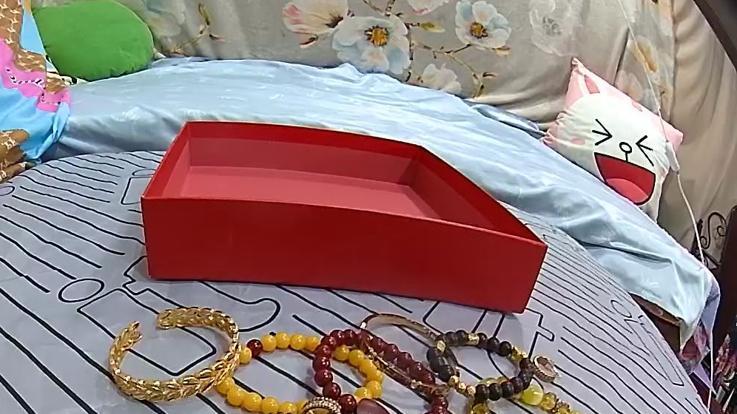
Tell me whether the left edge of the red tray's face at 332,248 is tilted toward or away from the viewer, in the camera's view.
toward
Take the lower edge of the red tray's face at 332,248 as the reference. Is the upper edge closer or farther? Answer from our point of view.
closer
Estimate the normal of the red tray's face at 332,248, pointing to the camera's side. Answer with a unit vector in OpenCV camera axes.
[0.24, 0.38, -0.89]
